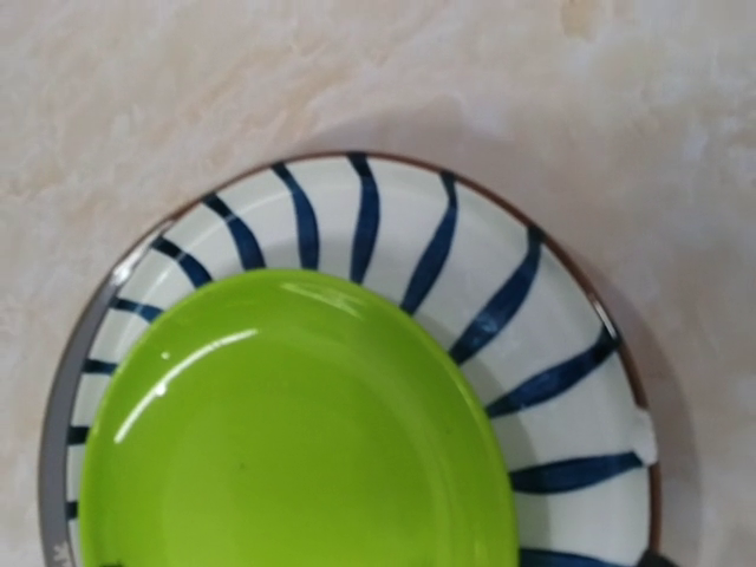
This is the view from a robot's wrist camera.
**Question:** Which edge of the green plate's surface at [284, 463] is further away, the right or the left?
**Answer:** the left edge

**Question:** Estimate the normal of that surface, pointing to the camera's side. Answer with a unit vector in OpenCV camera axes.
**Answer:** [-0.38, -0.18, -0.91]

